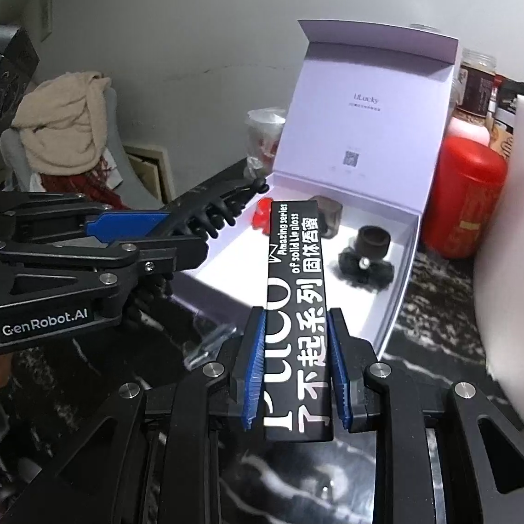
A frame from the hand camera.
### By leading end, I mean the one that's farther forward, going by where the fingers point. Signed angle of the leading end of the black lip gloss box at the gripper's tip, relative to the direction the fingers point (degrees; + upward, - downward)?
38

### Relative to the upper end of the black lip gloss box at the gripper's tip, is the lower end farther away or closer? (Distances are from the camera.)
closer

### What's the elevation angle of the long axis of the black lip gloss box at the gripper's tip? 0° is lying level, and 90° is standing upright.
14 deg

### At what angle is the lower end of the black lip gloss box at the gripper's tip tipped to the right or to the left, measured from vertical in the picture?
right by 2 deg

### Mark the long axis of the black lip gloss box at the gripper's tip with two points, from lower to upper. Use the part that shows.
[299, 442] and [291, 201]

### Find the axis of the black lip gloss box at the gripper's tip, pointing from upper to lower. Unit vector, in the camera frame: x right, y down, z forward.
x=-0.04, y=0.84, z=-0.54

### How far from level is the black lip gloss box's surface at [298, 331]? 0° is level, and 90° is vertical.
15 deg

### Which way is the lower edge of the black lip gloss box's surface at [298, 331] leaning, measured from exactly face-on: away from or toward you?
toward

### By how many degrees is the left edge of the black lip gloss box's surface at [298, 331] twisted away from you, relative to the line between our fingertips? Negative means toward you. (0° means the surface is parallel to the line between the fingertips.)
2

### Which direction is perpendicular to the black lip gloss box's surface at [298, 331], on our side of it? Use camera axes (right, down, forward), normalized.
x=-0.14, y=-0.54, z=-0.83

